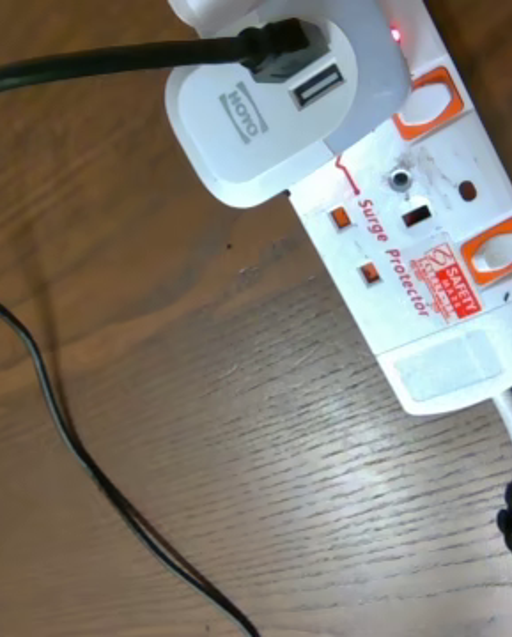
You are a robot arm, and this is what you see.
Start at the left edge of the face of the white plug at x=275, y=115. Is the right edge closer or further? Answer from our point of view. closer
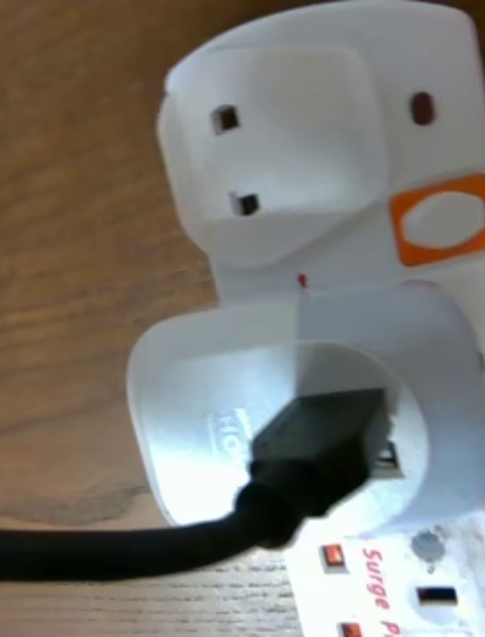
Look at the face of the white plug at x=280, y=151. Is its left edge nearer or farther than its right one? farther
